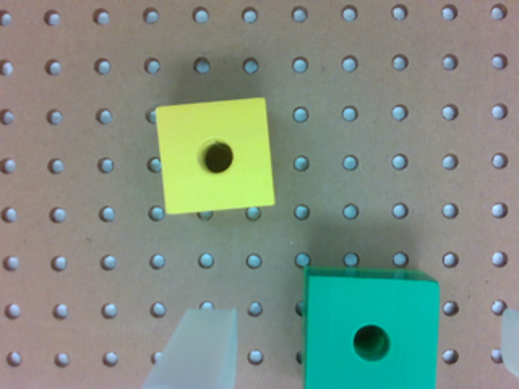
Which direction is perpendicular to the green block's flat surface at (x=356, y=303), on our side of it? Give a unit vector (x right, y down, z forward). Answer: [-0.01, 0.05, -1.00]
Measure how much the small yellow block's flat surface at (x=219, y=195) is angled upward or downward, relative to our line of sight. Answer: downward by 2 degrees
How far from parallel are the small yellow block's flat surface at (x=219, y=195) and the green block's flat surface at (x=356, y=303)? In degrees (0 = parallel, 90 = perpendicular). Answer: 1 degree
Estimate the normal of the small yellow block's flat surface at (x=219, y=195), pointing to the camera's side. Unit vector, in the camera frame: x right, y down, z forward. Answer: [0.01, 0.04, -1.00]
